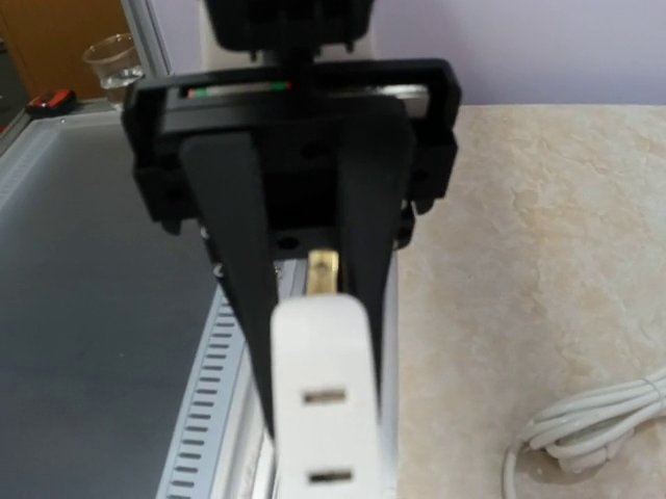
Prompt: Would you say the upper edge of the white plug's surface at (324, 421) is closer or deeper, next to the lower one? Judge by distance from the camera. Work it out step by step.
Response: Normal (right, down, forward): (0.02, -0.56, -0.83)
Result: Deeper.

